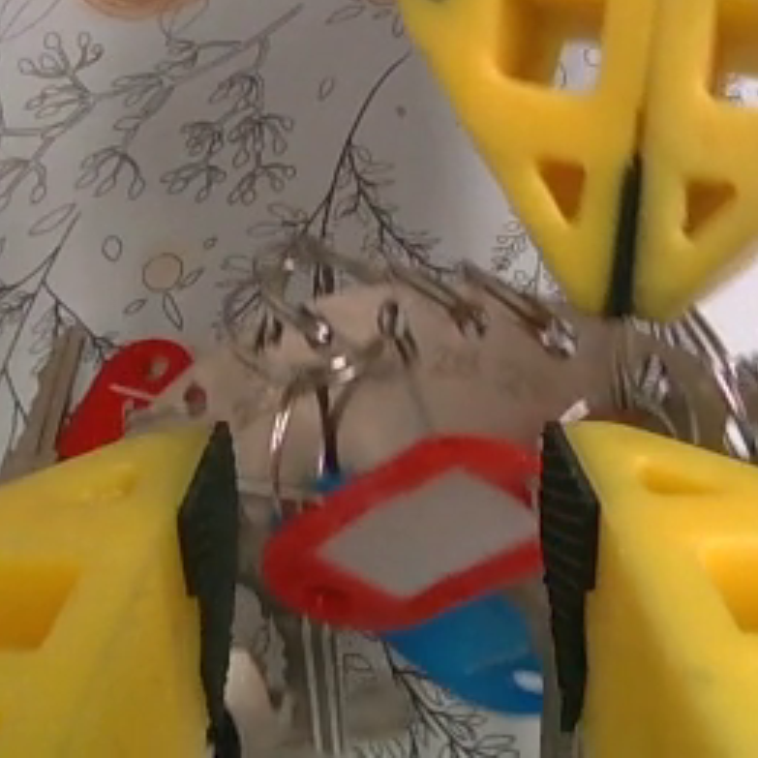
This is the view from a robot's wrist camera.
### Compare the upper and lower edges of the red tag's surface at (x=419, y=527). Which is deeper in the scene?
the lower edge

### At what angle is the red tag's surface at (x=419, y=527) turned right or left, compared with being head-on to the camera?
left by 2 degrees

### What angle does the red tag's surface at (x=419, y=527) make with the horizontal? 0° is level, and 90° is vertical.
51 degrees

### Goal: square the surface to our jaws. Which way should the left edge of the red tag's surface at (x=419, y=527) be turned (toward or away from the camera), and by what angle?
turn it toward the camera by 3 degrees

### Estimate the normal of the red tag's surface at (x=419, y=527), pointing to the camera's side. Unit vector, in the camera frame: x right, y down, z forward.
(-0.06, 0.43, -0.90)

